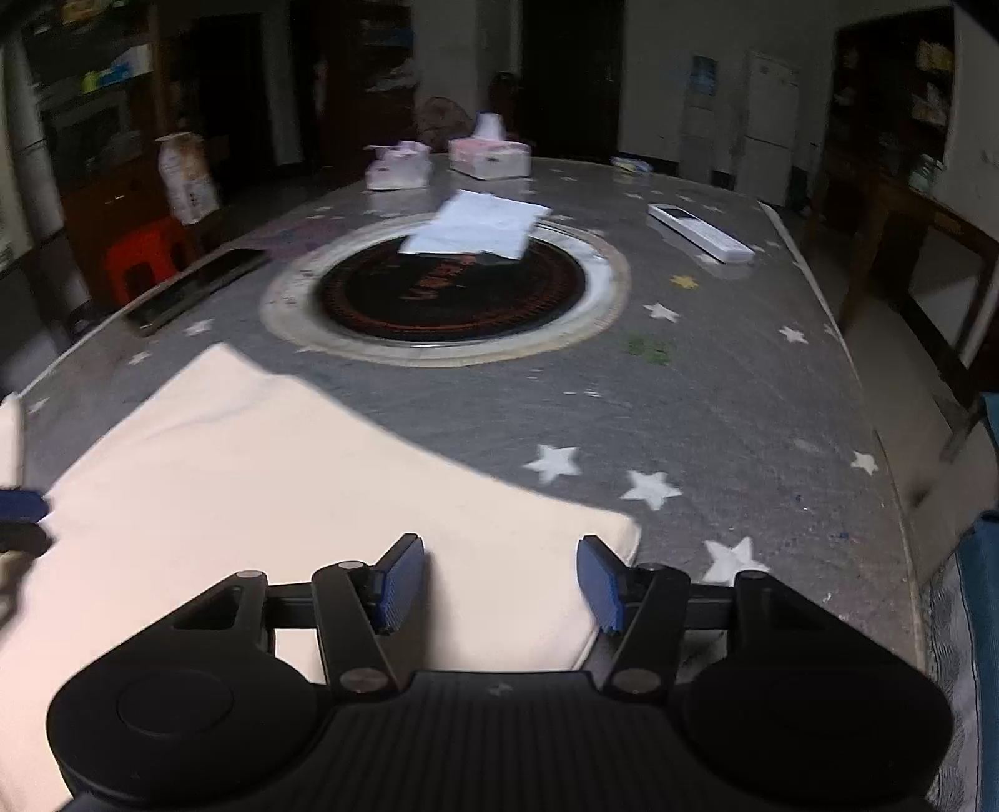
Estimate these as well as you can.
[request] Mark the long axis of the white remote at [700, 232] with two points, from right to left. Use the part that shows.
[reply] [749, 264] and [649, 203]
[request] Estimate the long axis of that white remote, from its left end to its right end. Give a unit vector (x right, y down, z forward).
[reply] [0.27, 0.62, -0.74]
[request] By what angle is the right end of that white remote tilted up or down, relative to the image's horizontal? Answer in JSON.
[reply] {"direction": "down", "degrees": 31}
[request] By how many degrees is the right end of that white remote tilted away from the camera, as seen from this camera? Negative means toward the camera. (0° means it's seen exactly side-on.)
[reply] -48
